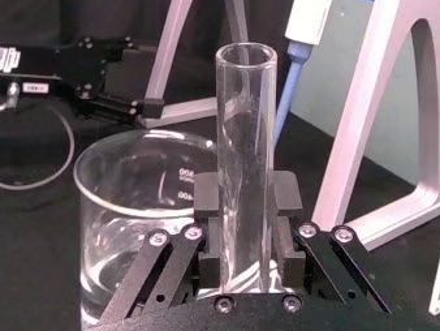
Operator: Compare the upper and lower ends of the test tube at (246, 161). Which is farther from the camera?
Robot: the lower end
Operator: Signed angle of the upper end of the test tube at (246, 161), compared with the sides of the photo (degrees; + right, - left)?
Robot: -1
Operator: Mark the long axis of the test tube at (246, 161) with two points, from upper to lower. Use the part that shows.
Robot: (244, 43) and (248, 293)
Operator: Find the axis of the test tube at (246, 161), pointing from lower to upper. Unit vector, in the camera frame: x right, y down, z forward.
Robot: [-0.02, -0.87, -0.49]
